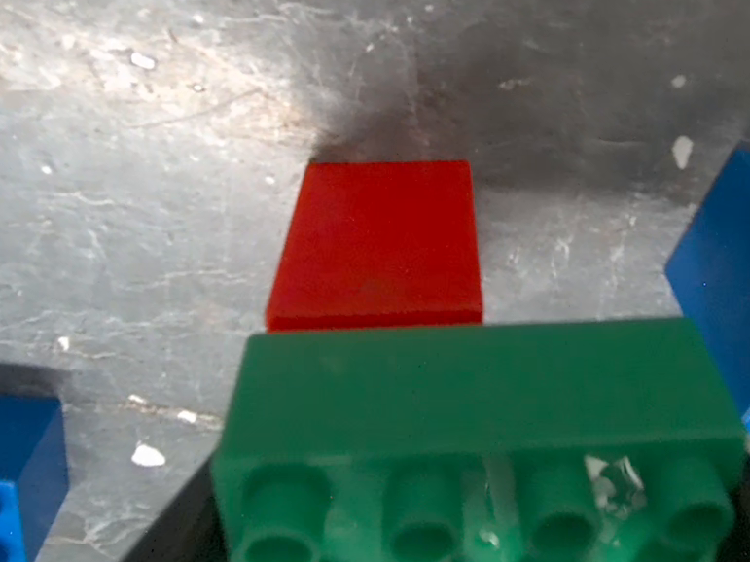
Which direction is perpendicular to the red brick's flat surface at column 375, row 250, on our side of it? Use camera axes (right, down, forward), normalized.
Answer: x=-0.07, y=-0.71, z=-0.70
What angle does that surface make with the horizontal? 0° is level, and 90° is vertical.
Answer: 87 degrees
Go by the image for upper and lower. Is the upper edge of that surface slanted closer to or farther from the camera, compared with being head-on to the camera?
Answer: farther from the camera
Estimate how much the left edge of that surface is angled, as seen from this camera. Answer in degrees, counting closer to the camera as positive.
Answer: -5
